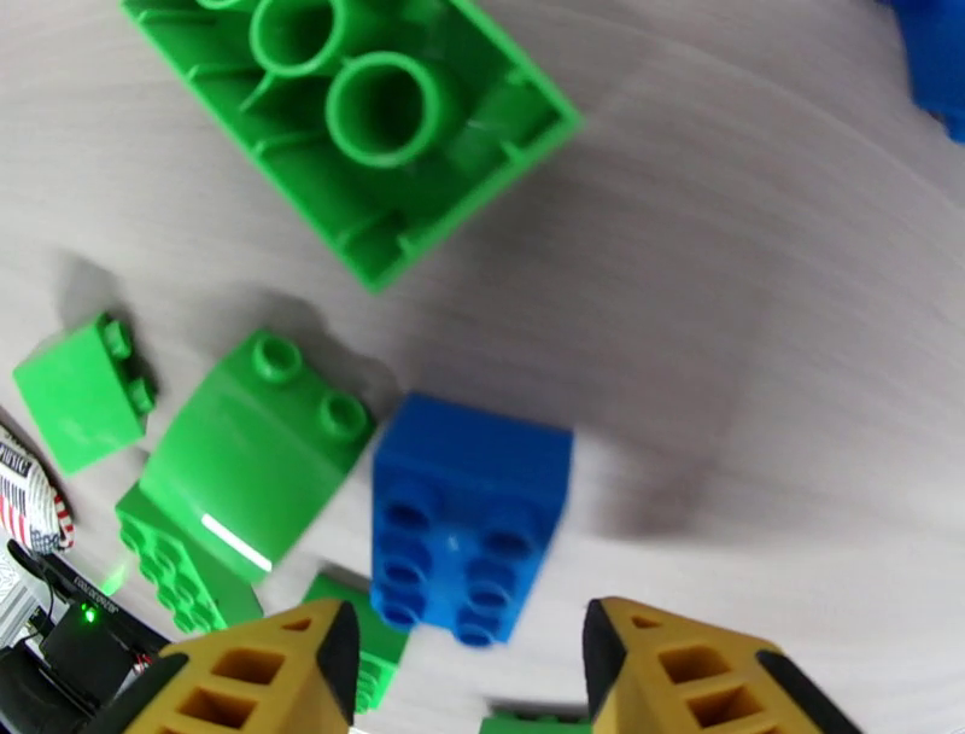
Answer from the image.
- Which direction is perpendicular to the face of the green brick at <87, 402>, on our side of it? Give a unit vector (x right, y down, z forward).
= [0.52, 0.29, -0.80]
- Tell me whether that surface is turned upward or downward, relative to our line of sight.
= downward
